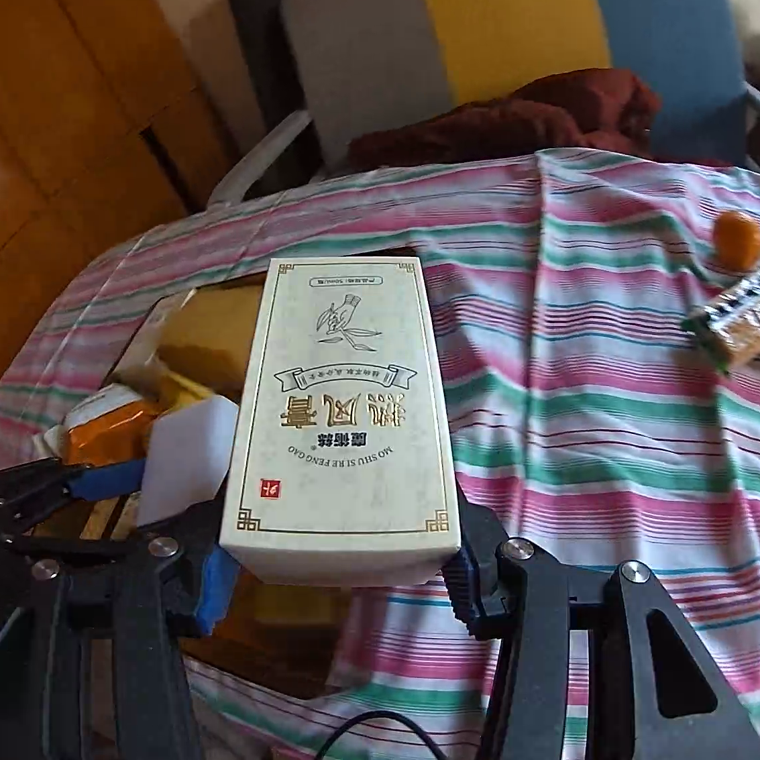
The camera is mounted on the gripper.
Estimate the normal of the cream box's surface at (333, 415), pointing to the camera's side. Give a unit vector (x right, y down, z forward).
[0.07, -0.56, -0.83]
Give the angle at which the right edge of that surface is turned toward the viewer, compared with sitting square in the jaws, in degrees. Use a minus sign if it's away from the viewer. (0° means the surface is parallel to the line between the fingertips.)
1
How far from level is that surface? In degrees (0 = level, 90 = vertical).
20°
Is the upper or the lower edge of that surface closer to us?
the lower edge
